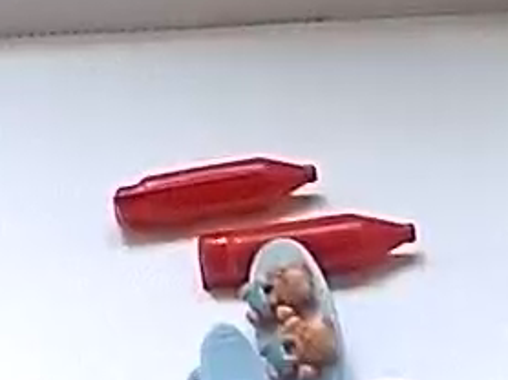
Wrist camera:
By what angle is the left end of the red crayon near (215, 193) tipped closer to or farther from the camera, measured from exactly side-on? Closer to the camera by 6°
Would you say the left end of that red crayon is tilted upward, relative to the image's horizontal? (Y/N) N
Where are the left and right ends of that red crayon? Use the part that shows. (114, 212) and (317, 172)
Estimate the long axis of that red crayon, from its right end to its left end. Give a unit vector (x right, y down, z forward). [-0.97, 0.19, -0.12]
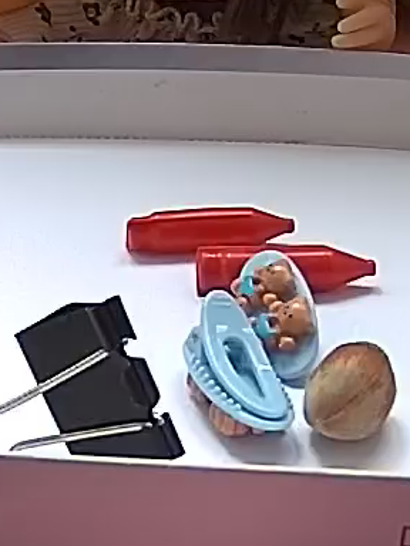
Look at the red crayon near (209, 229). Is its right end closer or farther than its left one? Farther
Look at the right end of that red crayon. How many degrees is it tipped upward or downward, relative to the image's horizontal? Upward by 4°
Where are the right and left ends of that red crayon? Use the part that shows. (294, 224) and (125, 234)
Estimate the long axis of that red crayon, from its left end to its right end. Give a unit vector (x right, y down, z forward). [0.98, -0.07, 0.16]
